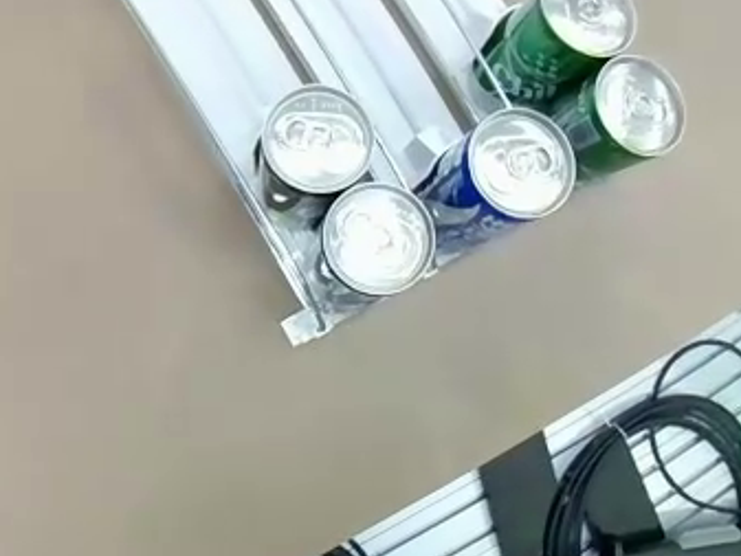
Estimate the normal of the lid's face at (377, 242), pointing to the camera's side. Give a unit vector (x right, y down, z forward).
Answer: x=0.18, y=-0.10, z=-0.98
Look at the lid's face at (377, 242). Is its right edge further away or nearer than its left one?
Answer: further away
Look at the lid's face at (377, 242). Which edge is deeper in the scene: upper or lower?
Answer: upper
